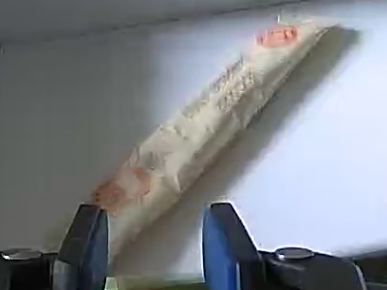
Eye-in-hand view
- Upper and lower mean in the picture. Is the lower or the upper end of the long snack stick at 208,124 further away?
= upper
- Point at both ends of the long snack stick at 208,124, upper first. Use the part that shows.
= 320,6 and 93,239
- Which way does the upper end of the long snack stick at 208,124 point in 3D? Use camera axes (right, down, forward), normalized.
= (0.59, -0.61, 0.52)
